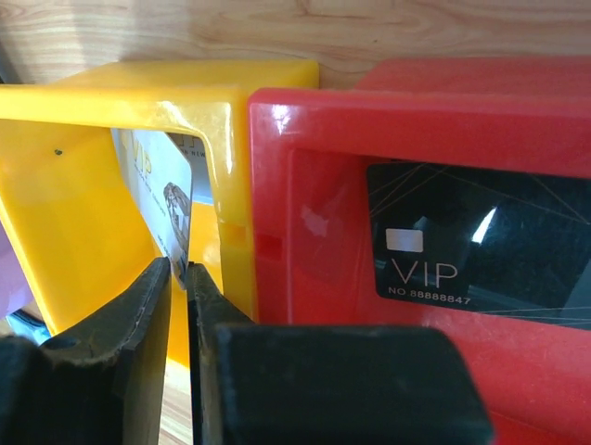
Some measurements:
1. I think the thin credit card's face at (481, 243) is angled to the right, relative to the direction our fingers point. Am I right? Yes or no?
No.
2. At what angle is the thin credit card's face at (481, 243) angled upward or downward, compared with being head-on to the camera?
Downward by 32°.
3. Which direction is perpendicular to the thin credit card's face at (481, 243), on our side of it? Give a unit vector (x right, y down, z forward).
(-0.38, 0.50, -0.78)
